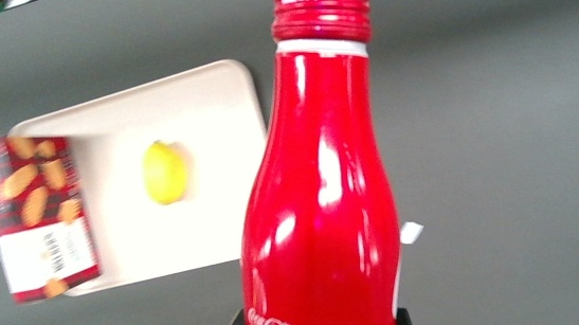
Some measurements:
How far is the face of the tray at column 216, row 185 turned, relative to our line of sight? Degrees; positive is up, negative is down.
-7
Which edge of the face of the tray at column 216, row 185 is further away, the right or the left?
The left edge.
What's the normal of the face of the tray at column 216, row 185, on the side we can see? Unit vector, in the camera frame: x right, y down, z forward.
x=-0.23, y=0.05, z=-0.97
